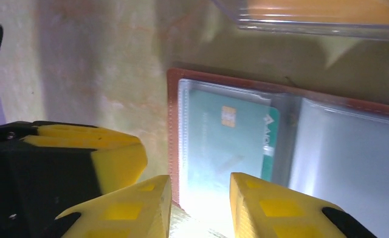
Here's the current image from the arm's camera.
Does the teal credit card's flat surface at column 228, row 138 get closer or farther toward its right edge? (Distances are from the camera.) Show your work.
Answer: Normal (right, down, forward): x=-0.63, y=0.30, z=-0.71
Result: Closer
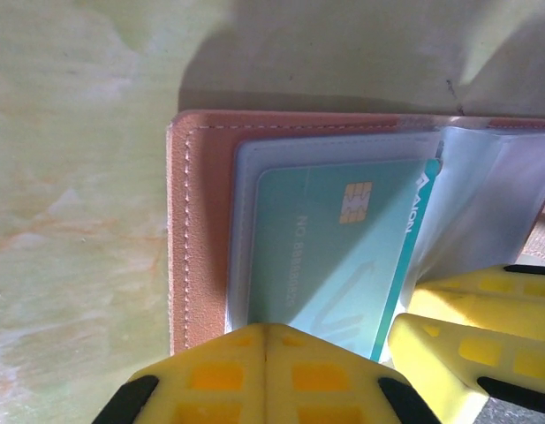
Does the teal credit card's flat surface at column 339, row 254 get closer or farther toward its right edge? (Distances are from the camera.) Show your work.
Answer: Normal (right, down, forward): x=0.45, y=0.41, z=-0.79
Result: Farther
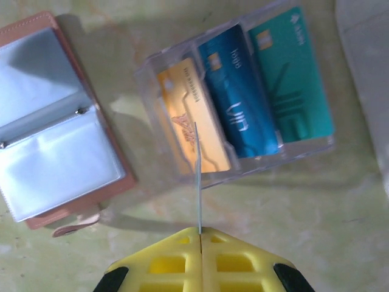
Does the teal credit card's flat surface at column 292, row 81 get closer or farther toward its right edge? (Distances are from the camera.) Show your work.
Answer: Normal (right, down, forward): x=-0.51, y=0.40, z=-0.76
Result: Closer
